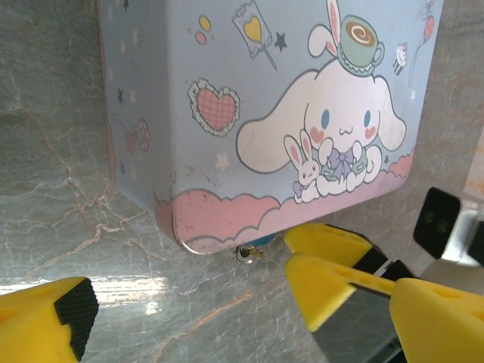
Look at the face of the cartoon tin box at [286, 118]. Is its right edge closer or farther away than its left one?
Farther away

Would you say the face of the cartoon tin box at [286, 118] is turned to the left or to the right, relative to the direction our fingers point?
Right

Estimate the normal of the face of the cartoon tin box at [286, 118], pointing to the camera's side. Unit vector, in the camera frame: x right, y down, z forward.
(0.62, 0.22, -0.76)

